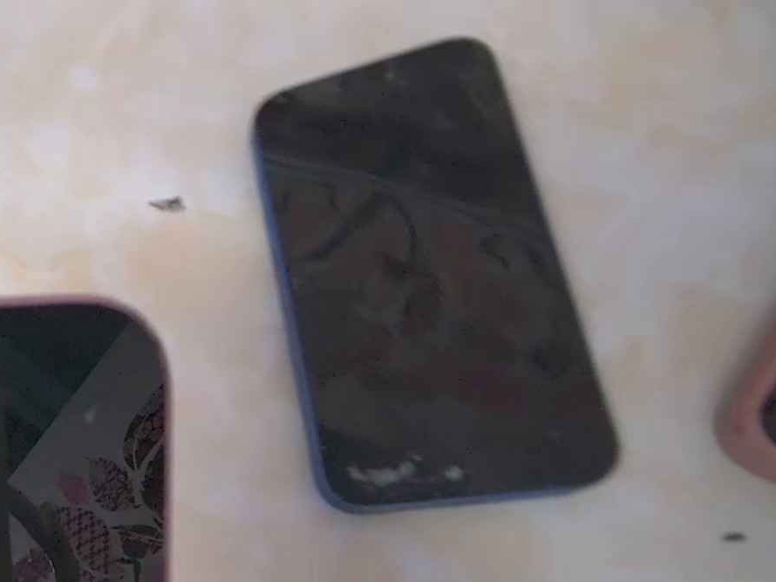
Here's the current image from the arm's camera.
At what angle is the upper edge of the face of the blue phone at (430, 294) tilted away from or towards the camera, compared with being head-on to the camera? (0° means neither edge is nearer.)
29 degrees away
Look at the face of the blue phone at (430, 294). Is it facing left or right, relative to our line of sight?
right
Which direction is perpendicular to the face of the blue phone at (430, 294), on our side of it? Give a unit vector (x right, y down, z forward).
(0.24, -0.48, -0.84)
